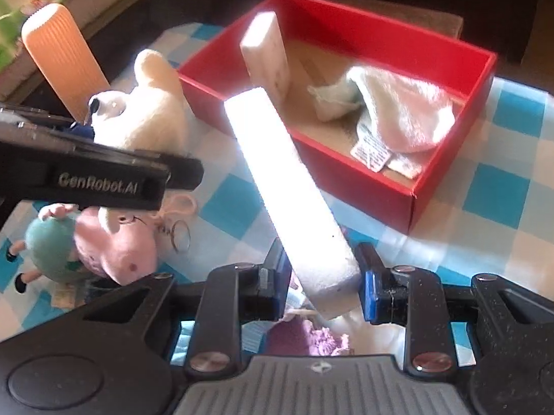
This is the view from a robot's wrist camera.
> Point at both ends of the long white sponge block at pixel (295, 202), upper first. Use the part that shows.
(244, 91) and (349, 312)
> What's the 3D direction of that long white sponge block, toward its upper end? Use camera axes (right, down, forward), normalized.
x=-0.36, y=-0.82, z=0.45
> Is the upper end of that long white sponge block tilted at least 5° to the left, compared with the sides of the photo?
yes
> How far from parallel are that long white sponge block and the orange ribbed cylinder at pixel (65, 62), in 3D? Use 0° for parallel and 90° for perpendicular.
85°
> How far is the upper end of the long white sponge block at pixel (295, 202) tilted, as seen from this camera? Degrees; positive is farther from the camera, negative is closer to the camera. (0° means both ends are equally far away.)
29
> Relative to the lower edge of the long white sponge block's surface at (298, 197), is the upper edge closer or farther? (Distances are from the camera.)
farther
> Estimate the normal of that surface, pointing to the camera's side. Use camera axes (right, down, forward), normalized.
x=-0.20, y=-0.40, z=-0.89
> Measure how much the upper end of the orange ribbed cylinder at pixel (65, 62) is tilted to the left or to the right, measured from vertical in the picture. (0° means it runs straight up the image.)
30° left
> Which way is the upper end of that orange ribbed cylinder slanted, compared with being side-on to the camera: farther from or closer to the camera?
closer
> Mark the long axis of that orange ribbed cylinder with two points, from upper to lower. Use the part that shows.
(37, 11) and (96, 112)
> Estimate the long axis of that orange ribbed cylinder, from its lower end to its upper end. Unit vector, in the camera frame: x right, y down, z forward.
x=-0.17, y=-0.50, z=-0.85
